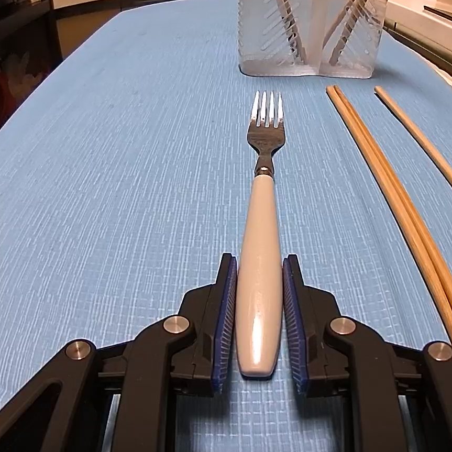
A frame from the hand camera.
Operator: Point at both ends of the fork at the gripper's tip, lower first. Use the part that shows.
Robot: (255,377) and (267,91)
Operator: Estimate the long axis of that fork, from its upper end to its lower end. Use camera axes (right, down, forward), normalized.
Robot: x=-0.11, y=0.71, z=-0.69
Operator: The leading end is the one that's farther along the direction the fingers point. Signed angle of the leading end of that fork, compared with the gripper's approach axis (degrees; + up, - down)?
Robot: 23
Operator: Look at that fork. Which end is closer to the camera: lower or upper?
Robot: Lower.
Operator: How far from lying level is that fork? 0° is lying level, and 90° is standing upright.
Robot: 3°.
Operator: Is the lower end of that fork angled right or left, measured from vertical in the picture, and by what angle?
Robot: 2° left.
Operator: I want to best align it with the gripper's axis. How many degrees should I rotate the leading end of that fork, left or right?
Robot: Turn it 2° left.
